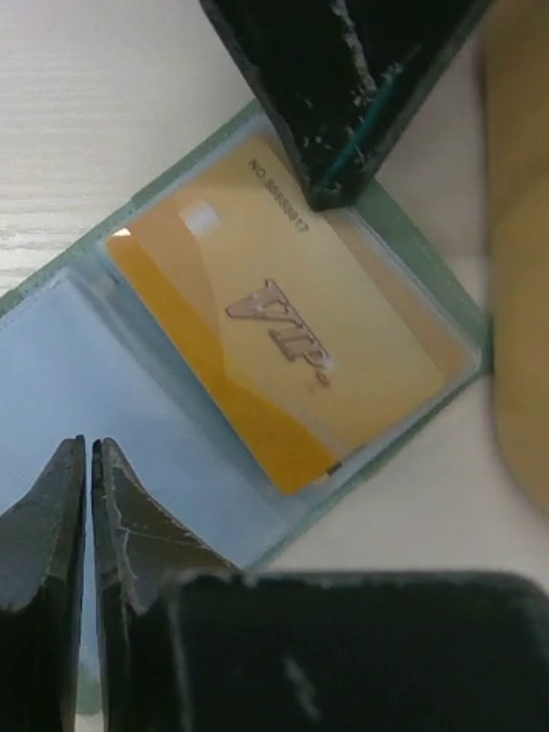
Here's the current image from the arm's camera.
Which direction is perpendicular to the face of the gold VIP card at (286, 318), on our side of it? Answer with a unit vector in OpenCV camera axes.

[0.25, -0.16, -0.95]

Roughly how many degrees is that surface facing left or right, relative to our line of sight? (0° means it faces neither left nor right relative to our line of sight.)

right by 16 deg

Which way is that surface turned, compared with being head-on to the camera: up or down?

up

